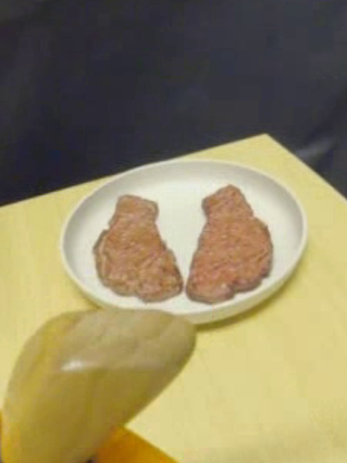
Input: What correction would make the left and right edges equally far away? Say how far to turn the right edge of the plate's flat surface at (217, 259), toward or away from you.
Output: turn it away from me by 7°
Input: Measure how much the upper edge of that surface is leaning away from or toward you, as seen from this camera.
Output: away from me by 43°
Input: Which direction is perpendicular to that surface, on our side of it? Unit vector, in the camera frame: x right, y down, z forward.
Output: x=-0.16, y=-0.72, z=-0.68
